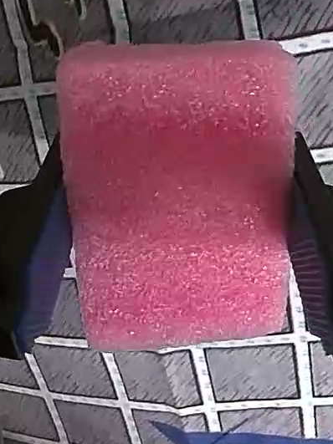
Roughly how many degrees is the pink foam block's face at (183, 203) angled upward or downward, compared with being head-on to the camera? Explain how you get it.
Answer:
Normal (right, down, forward): [0.03, 0.40, -0.92]
Result: downward by 21°
